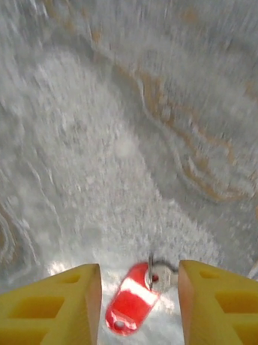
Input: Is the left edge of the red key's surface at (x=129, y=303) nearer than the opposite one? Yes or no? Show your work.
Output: Normal (right, down, forward): x=-0.13, y=0.14, z=-0.98
Result: no
